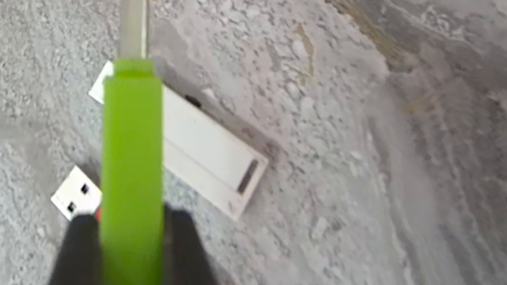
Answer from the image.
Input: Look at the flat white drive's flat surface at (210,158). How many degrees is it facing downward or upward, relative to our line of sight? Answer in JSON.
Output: {"direction": "down", "degrees": 1}
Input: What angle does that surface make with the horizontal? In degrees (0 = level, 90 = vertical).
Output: 1 degree.
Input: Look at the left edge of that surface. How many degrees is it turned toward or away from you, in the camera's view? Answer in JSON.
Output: {"direction": "away", "degrees": 6}
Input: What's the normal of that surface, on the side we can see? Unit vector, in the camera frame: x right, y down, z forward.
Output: (-0.04, 0.00, -1.00)
